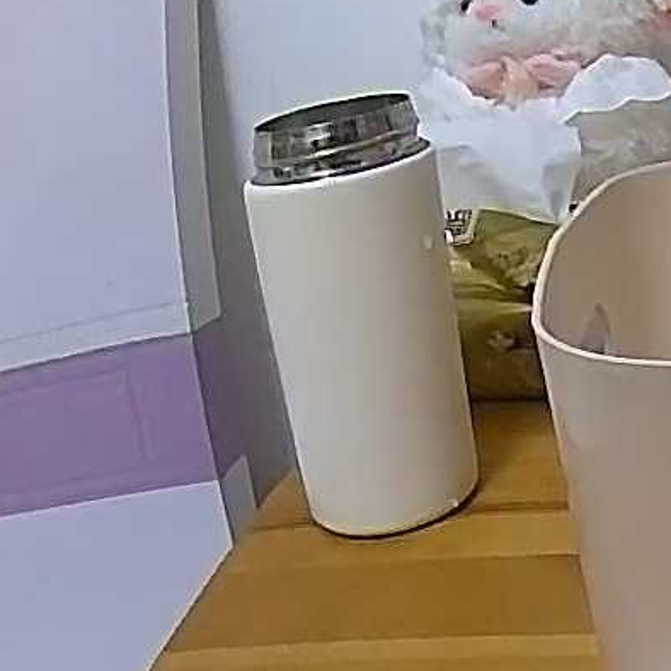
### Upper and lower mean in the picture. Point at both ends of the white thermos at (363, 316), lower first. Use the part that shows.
(400, 534) and (334, 99)

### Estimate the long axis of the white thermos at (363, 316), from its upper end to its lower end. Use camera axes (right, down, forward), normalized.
(0.19, 0.93, 0.32)

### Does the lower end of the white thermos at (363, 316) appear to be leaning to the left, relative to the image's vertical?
nope

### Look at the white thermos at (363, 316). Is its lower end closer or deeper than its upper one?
deeper

